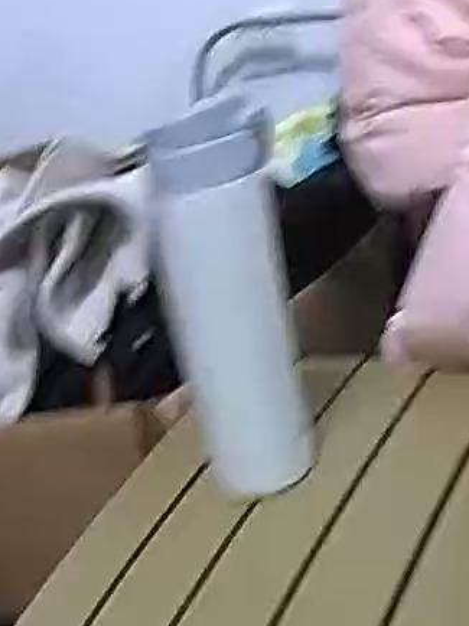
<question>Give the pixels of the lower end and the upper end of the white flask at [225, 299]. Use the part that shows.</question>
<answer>[269, 495] and [197, 102]</answer>
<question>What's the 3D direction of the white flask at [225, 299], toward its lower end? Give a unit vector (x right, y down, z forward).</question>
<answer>[0.22, 0.91, 0.34]</answer>
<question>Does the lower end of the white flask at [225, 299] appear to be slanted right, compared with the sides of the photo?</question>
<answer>yes</answer>
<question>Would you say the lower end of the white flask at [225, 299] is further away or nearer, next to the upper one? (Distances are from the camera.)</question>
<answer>further away</answer>
